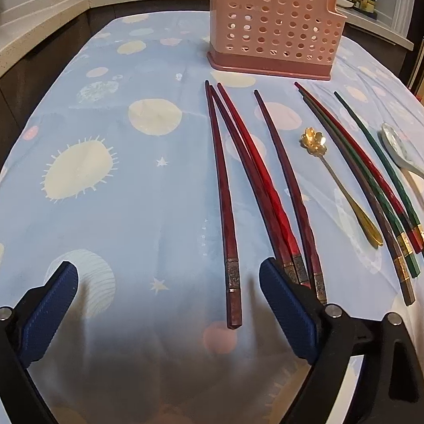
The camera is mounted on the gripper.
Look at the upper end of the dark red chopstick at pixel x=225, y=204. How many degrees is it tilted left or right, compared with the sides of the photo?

7° left

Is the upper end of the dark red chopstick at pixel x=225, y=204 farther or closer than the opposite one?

Farther

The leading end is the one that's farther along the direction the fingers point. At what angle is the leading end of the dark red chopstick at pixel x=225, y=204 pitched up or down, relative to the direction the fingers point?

39° up

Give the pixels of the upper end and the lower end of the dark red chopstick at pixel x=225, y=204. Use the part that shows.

x=206, y=81 and x=235, y=328

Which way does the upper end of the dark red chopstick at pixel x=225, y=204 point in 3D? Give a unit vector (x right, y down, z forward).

x=-0.07, y=-0.86, z=0.51

